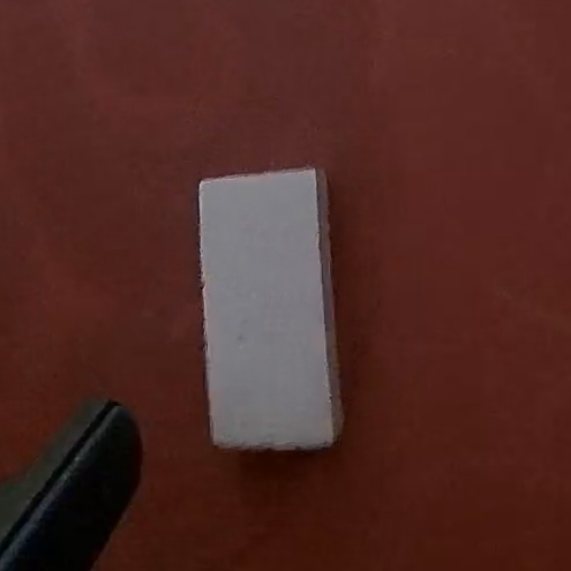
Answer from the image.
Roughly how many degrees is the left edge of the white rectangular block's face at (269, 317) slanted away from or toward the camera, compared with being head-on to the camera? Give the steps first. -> Normal (right, down, forward): (-0.26, -0.03, -0.96)
Result: away by 17°
